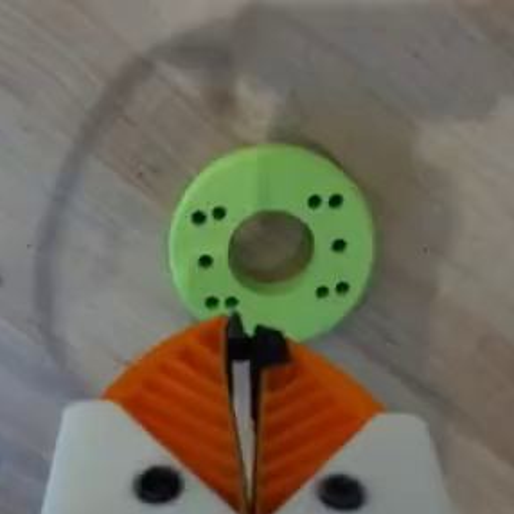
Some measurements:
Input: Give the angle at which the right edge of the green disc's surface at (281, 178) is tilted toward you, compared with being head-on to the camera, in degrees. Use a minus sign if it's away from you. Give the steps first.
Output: Normal (right, down, forward): (0.01, 0.28, -0.96)
Result: -3
